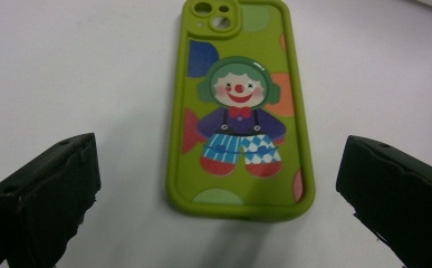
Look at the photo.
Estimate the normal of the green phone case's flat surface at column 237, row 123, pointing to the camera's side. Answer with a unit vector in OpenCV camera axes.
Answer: x=0.08, y=-0.39, z=-0.92
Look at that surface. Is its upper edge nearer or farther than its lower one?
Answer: farther
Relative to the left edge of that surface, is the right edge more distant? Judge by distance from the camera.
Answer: yes
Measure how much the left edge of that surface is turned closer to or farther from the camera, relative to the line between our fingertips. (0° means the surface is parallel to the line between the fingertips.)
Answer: 0°
